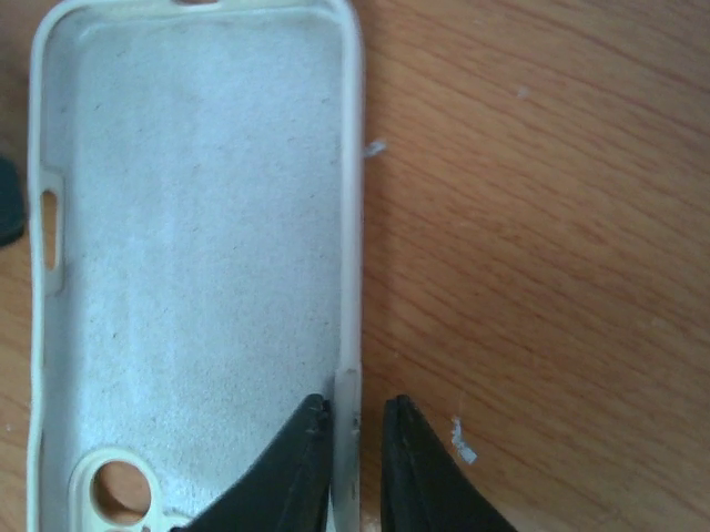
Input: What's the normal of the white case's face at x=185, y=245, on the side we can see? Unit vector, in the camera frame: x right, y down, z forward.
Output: x=-0.17, y=0.02, z=-0.98
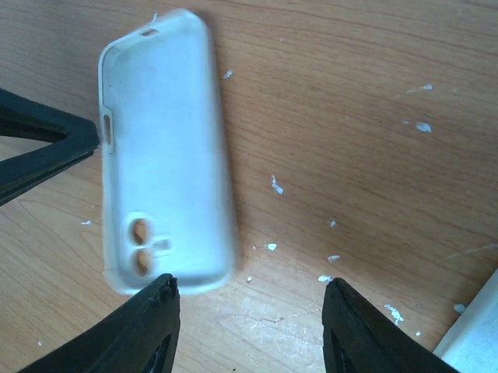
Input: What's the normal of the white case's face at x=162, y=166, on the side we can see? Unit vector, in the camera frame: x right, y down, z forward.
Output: x=-0.35, y=-0.02, z=-0.94
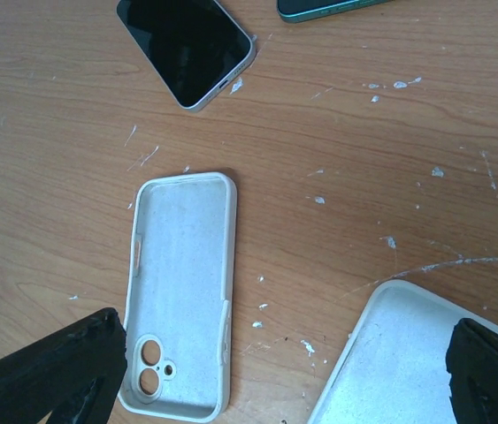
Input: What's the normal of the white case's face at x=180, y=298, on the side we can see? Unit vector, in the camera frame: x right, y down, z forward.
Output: x=-0.43, y=-0.19, z=-0.88
